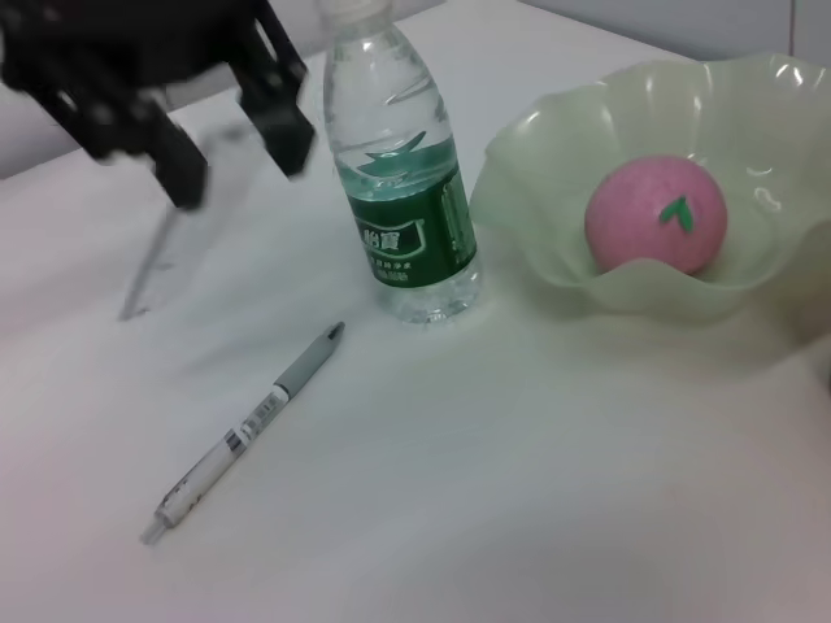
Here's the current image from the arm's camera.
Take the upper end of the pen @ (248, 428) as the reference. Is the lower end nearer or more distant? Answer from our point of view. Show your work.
Ends: lower (142, 542); upper (345, 325)
Axis, upper to lower (right, down, forward): (-0.53, 0.62, -0.58)
Result: Nearer
